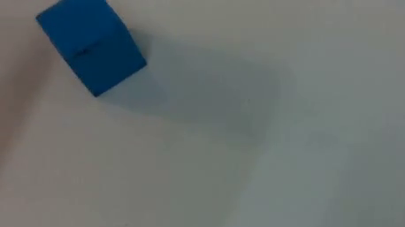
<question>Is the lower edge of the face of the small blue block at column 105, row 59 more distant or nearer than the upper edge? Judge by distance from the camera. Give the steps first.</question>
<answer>Normal (right, down, forward): (0.52, 0.65, -0.55)
Result: More distant</answer>
